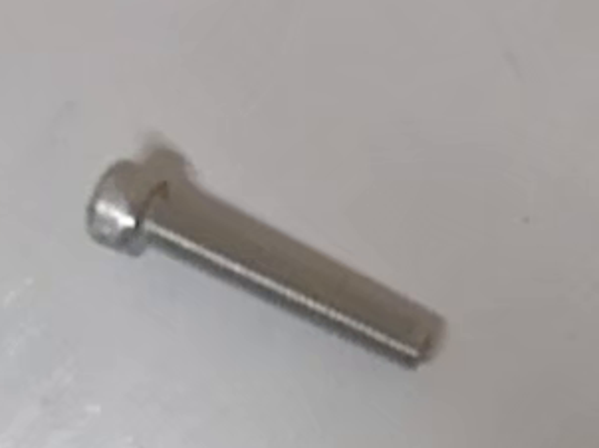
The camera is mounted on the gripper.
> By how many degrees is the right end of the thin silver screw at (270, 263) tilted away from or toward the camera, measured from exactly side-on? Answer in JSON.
{"direction": "toward", "degrees": 15}
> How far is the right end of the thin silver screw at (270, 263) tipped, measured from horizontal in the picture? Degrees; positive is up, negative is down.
-26
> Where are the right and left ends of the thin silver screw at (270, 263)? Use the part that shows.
(434, 345) and (98, 178)
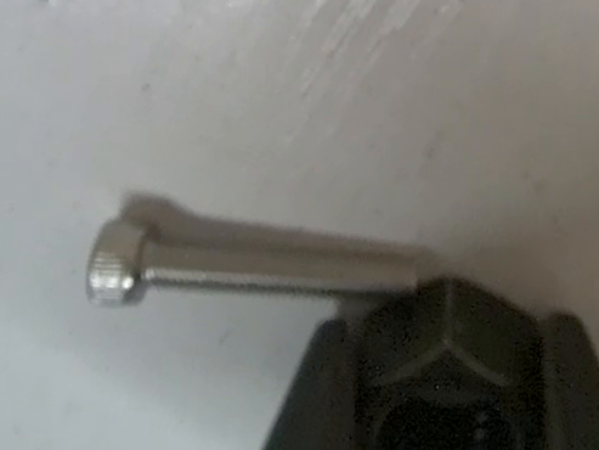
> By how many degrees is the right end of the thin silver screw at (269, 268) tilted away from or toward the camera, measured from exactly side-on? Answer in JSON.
{"direction": "toward", "degrees": 8}
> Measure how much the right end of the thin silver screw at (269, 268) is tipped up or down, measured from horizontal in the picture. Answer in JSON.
{"direction": "down", "degrees": 2}
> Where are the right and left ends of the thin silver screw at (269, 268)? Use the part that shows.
(437, 274) and (88, 261)
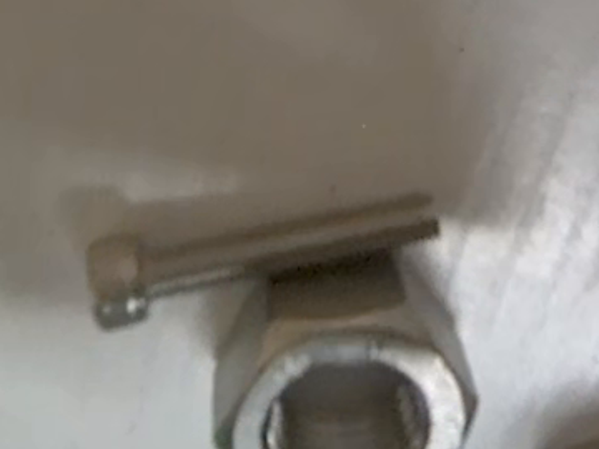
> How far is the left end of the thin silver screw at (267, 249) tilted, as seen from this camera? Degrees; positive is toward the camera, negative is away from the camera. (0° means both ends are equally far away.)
-2
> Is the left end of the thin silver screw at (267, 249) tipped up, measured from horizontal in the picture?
no
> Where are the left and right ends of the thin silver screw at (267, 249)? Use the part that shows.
(88, 286) and (437, 213)
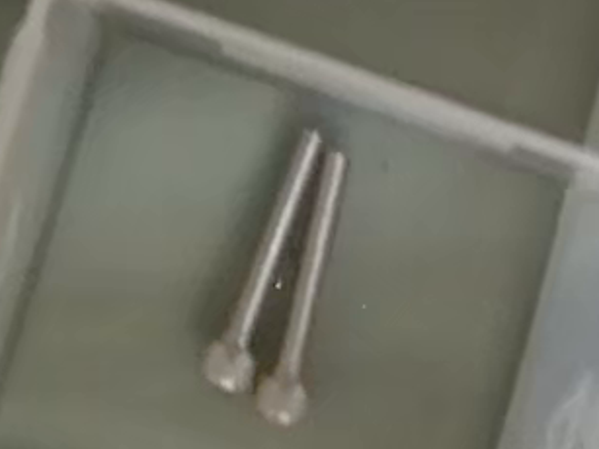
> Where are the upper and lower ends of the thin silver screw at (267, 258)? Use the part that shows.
(316, 130) and (217, 389)
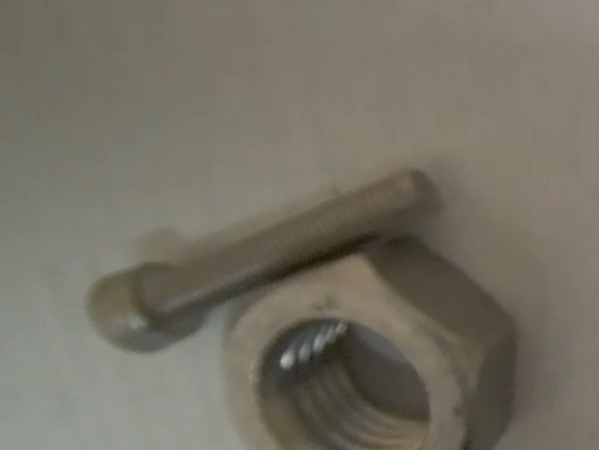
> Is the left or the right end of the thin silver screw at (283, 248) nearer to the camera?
the right end
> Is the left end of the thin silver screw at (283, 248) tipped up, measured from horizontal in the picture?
no
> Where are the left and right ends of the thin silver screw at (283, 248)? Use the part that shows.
(95, 329) and (432, 184)
